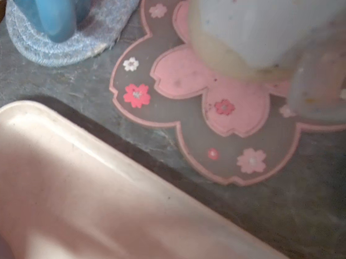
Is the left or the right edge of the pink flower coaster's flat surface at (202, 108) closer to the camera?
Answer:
Left.
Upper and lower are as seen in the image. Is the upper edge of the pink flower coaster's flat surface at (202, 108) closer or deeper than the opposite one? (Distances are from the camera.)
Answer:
Deeper.
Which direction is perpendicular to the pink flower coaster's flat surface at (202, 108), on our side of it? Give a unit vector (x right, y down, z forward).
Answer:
x=0.29, y=-0.31, z=-0.90
